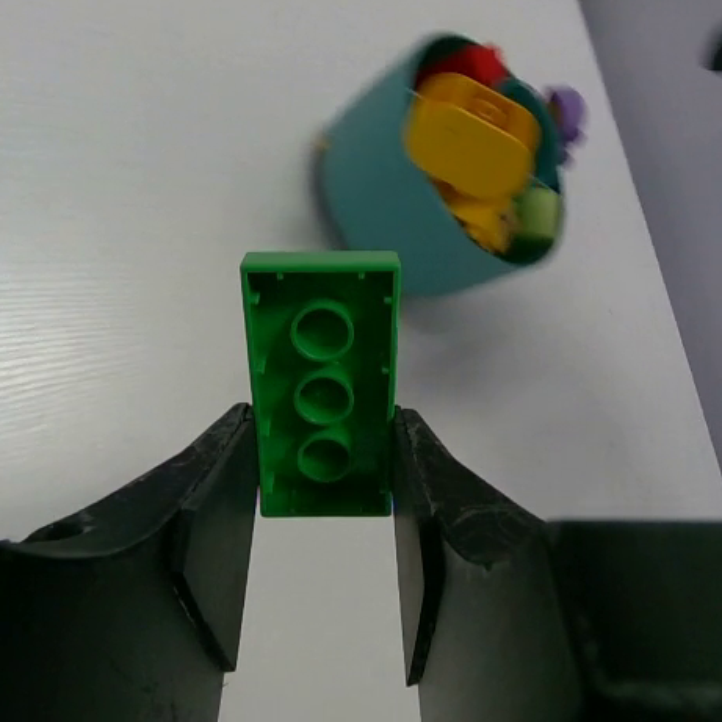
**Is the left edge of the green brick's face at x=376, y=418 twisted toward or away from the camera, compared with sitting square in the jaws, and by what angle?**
toward the camera by 1 degree

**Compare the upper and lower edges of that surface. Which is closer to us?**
the upper edge

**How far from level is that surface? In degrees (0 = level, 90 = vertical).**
52 degrees

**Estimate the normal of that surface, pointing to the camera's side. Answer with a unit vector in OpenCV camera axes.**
(0.02, 0.39, -0.92)

